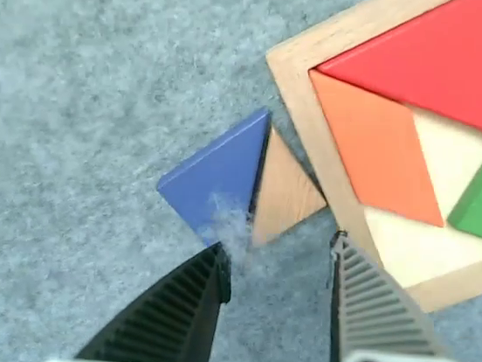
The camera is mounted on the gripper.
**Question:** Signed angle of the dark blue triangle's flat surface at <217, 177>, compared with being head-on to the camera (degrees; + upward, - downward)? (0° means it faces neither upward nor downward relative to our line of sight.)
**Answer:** -20

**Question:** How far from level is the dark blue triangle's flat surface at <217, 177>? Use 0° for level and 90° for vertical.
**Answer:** 4°

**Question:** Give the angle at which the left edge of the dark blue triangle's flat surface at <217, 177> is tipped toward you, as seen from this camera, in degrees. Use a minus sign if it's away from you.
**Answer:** -6

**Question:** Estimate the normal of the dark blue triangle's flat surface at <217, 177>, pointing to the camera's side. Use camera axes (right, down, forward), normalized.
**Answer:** [-0.05, 0.35, -0.93]

